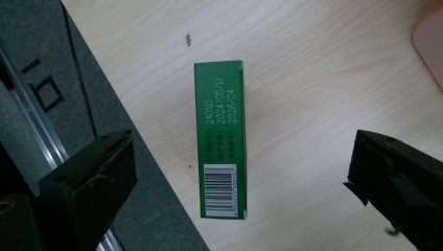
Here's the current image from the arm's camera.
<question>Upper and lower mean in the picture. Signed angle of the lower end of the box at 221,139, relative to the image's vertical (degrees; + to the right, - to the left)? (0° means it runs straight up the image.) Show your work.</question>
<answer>Ends: lower 227,220; upper 216,61
Result: 4</answer>
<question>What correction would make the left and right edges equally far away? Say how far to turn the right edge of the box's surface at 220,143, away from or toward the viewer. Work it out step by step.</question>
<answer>Normal (right, down, forward): x=-0.13, y=0.09, z=-0.99
Result: Turn it away from the viewer by 7°</answer>
